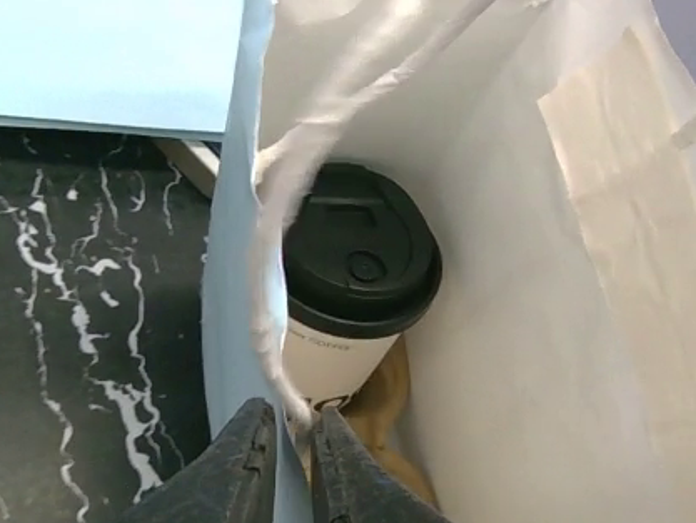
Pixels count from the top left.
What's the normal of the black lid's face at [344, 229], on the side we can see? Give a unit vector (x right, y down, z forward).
(0.44, -0.47, -0.77)
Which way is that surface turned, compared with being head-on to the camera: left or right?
Right
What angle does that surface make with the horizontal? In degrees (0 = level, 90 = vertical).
4°
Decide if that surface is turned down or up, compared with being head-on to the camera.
Up
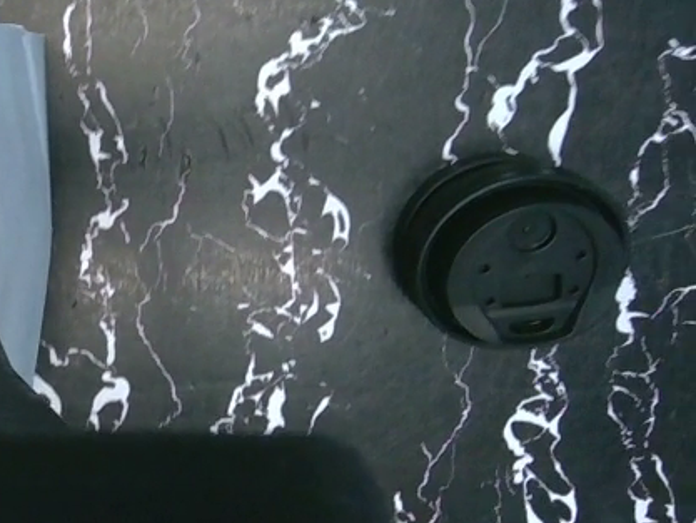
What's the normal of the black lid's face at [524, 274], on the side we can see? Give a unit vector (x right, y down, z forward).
(0.28, 0.38, -0.88)
